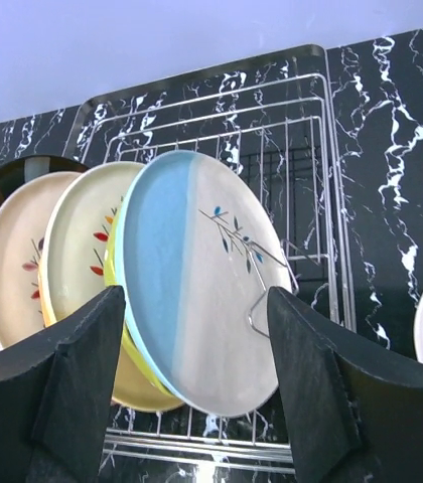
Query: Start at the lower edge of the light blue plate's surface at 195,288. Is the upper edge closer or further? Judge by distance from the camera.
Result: further
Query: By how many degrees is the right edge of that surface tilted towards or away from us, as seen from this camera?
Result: away from us by 48°
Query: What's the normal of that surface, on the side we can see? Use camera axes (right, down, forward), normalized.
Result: (0.75, -0.28, -0.60)
